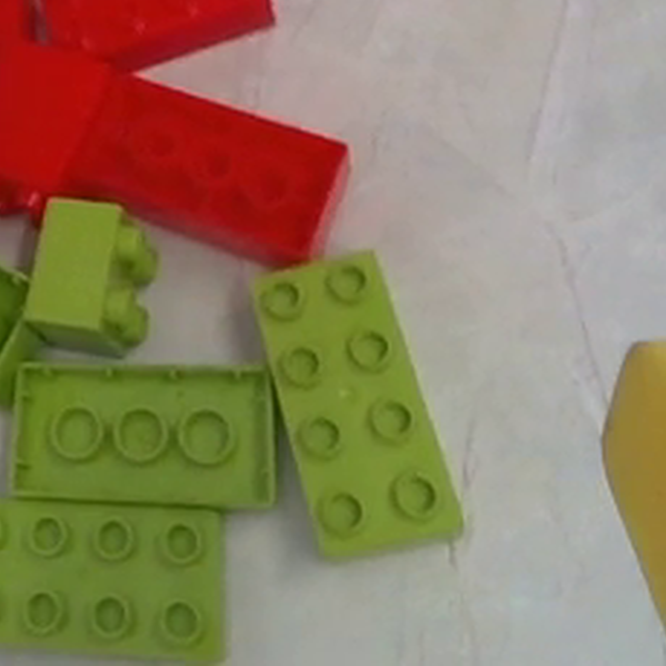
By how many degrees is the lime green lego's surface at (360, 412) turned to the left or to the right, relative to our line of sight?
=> 1 deg left.
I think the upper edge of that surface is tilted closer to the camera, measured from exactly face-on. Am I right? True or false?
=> False.
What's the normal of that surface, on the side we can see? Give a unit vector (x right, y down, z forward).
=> x=-0.04, y=-0.23, z=-0.97
